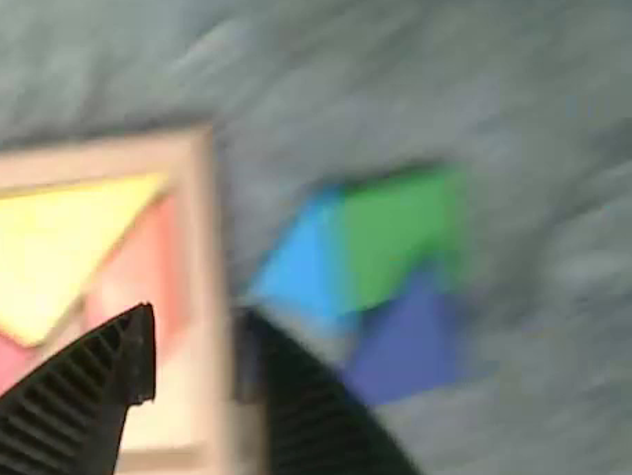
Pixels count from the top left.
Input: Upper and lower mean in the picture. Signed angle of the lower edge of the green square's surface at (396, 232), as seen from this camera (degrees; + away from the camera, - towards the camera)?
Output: 24
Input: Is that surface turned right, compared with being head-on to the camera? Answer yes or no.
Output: yes
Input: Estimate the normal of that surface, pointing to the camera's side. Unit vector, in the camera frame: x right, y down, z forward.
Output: x=0.13, y=0.41, z=-0.90
